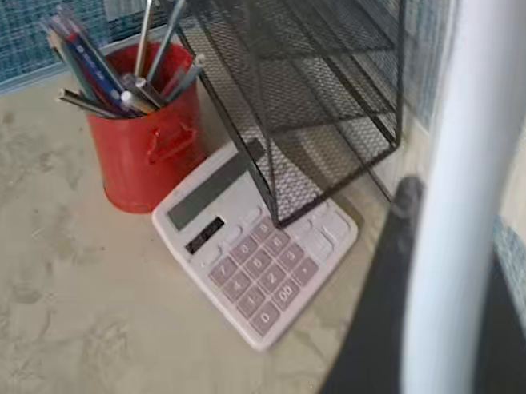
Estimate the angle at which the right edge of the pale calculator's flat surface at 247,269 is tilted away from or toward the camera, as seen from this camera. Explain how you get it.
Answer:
Normal (right, down, forward): (0.01, -0.47, -0.88)
Result: toward by 1°
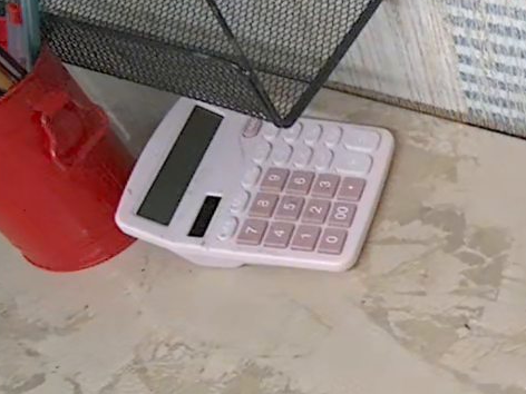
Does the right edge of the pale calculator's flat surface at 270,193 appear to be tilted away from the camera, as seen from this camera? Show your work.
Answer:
Normal (right, down, forward): (-0.25, -0.66, -0.71)
Result: no
